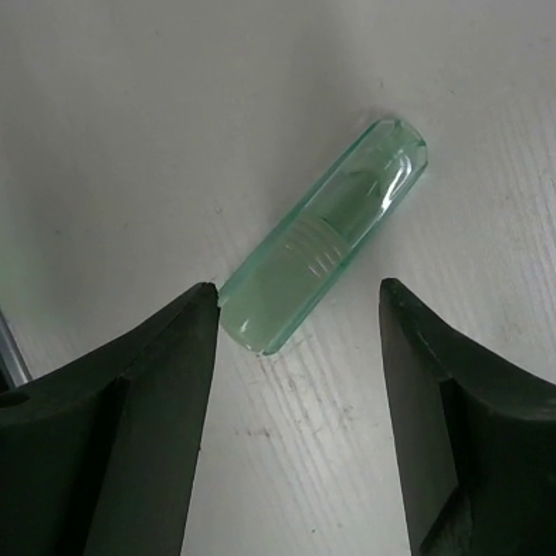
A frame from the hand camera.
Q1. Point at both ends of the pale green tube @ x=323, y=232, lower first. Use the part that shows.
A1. x=233, y=338 and x=413, y=128

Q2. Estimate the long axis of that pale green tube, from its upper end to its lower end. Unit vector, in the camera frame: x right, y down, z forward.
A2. (-0.62, 0.73, 0.29)

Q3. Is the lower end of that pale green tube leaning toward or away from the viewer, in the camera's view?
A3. away

